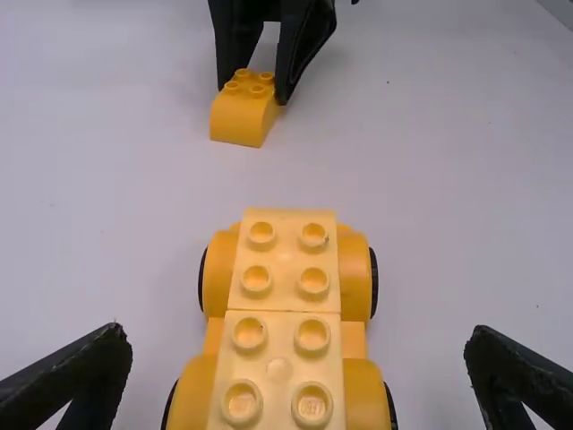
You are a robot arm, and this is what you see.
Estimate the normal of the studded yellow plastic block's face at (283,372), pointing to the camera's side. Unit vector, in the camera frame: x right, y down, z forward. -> (-0.01, -0.65, -0.76)
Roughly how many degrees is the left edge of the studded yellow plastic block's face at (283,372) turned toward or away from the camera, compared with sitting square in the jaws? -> Toward by 1 degree
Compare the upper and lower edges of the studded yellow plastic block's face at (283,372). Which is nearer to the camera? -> Lower
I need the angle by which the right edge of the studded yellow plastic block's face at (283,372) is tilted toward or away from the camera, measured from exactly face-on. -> Toward by 1 degree
